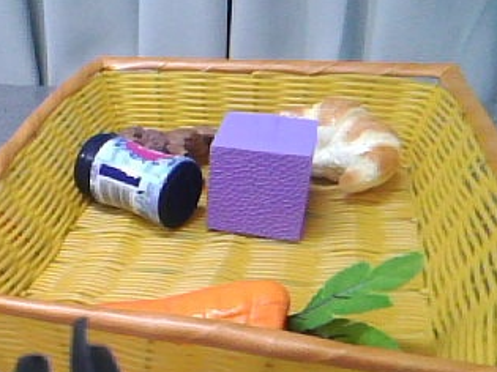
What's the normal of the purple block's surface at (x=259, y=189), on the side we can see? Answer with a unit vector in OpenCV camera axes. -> [-0.15, 0.48, -0.87]
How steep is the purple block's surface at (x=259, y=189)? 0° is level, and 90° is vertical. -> 87°.
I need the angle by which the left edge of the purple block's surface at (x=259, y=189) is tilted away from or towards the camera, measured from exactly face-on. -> Away from the camera by 9°.
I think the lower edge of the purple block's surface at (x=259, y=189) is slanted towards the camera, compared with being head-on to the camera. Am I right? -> Nope.
